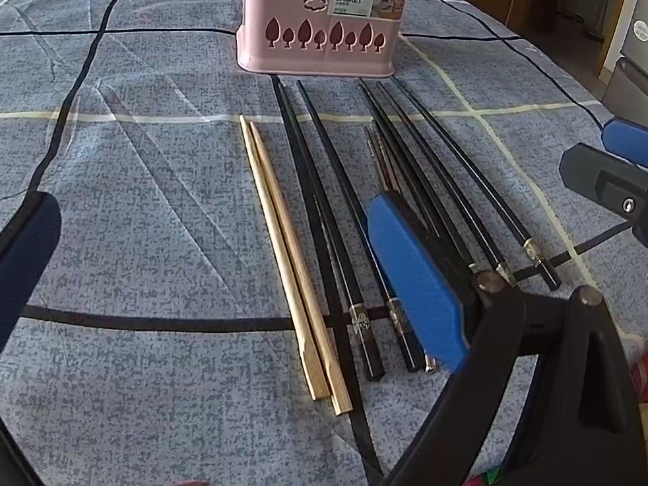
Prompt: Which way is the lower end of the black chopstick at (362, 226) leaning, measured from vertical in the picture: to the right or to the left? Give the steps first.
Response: Ends: lower (415, 372); upper (298, 81)
Result: Right.

